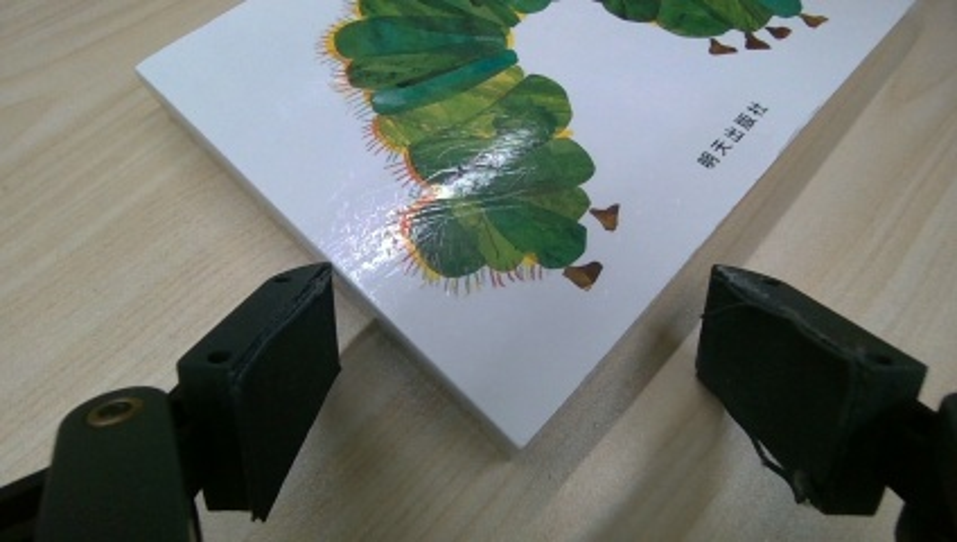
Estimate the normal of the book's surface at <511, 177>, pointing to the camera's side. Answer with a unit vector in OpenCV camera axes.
(0.03, -0.42, -0.91)
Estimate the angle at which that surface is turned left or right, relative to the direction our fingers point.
2° right.
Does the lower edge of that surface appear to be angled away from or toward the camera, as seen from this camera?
Toward the camera.
